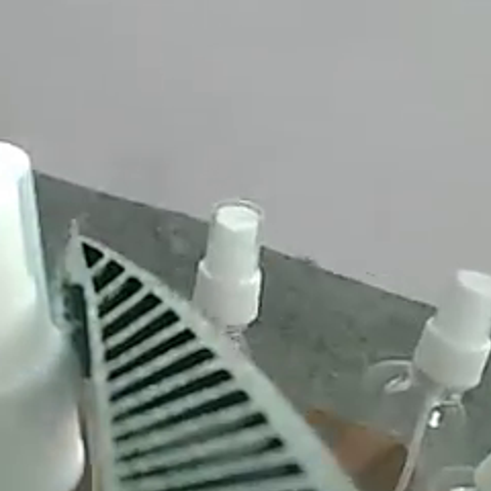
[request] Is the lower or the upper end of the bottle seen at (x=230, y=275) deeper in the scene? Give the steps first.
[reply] Ends: lower (x=224, y=351); upper (x=236, y=200)
Axis, upper to lower (right, down, forward): [-0.09, 0.93, 0.36]
Result: The lower end
